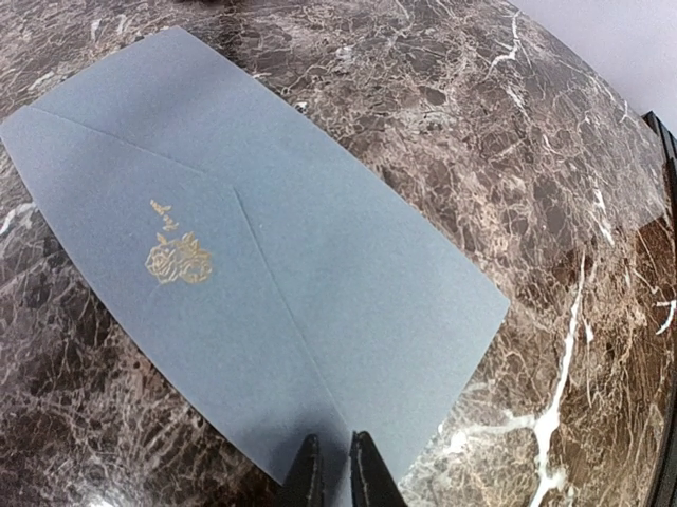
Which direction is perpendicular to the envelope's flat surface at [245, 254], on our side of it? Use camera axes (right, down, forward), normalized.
[0.27, -0.39, -0.88]
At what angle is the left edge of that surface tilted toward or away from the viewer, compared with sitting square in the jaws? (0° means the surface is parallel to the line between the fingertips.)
toward the viewer by 15°
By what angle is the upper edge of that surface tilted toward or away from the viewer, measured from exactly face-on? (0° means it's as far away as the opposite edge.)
away from the viewer by 23°
